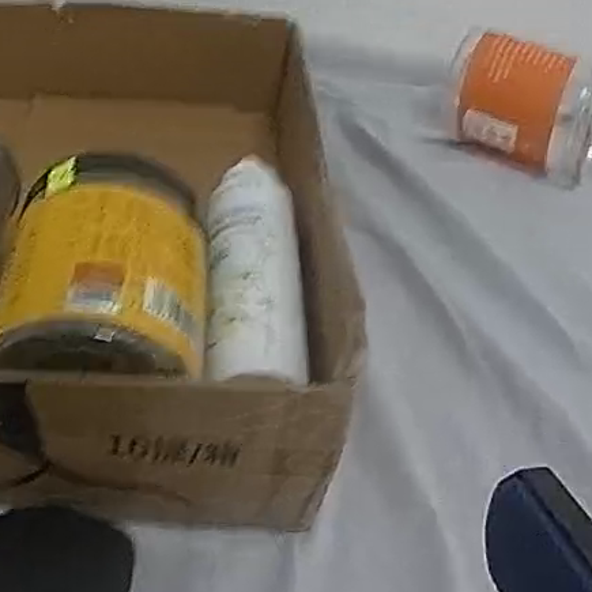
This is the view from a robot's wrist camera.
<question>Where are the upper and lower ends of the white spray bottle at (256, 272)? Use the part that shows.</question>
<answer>(249, 156) and (262, 387)</answer>
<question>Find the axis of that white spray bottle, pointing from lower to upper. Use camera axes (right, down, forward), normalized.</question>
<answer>x=-0.07, y=-0.60, z=0.79</answer>
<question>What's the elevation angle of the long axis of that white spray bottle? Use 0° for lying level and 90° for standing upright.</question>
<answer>1°</answer>
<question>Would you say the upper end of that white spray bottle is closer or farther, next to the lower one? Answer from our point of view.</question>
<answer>Farther</answer>
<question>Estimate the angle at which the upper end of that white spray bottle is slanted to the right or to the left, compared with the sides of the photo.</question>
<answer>3° to the left</answer>
